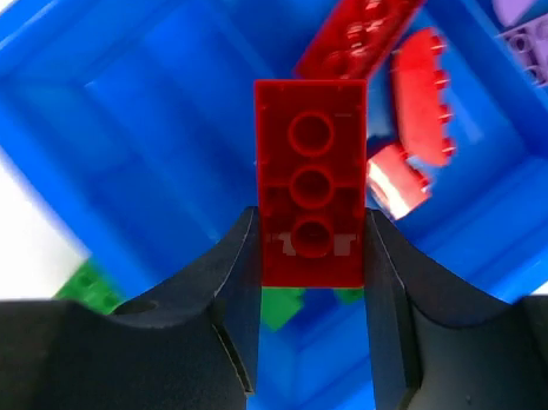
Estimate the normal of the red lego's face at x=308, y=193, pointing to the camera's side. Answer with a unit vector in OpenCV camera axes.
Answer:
(-0.10, 0.28, -0.95)
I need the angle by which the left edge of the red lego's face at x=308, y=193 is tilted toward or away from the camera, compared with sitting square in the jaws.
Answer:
1° away.
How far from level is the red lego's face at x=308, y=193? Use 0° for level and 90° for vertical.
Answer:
4°.
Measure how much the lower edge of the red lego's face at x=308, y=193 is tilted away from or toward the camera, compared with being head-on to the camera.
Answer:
15° away.
